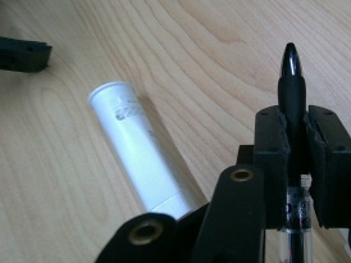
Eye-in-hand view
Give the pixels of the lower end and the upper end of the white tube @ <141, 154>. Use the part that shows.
<175, 222> and <105, 84>
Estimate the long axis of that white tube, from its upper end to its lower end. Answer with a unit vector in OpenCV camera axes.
x=0.44, y=0.81, z=-0.38
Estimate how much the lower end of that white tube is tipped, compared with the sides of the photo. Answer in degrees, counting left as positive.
-27
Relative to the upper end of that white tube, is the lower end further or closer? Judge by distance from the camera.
Closer
